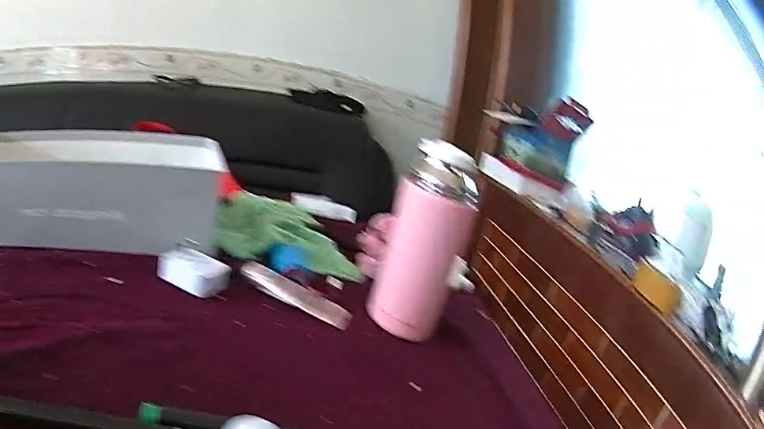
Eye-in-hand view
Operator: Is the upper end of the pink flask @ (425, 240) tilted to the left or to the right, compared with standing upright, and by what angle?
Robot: left by 2 degrees
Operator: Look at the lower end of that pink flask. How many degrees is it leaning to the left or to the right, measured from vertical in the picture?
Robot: left by 16 degrees
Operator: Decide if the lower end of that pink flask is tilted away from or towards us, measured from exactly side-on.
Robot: away
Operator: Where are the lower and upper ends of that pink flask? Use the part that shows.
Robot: (394, 336) and (449, 142)
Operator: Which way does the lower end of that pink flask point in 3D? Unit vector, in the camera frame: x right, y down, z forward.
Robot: x=-0.27, y=0.94, z=0.19
